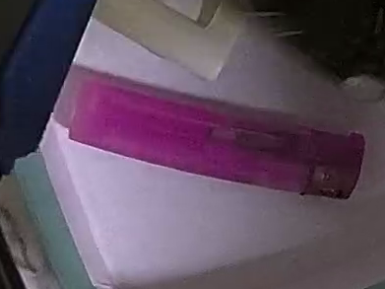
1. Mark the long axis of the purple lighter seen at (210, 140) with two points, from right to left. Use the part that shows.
(361, 168) and (63, 97)
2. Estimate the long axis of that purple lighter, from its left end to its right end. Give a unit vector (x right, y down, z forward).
[0.97, 0.25, 0.05]
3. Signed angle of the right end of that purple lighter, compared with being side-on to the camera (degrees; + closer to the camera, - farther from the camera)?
-5
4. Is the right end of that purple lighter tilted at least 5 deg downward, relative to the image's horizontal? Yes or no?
yes
